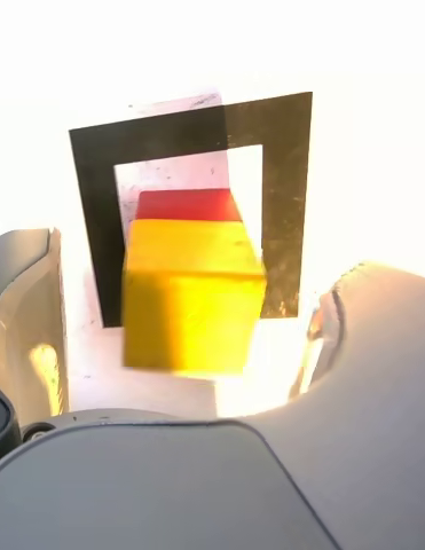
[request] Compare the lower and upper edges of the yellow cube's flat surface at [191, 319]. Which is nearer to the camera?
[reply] upper
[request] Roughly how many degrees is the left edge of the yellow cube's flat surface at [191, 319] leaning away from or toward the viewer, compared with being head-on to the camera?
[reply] 4 degrees toward
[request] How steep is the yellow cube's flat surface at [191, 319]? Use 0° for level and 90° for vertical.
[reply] 3 degrees
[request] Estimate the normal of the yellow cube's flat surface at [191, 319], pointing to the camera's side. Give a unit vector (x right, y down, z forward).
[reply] (0.11, 0.45, -0.89)
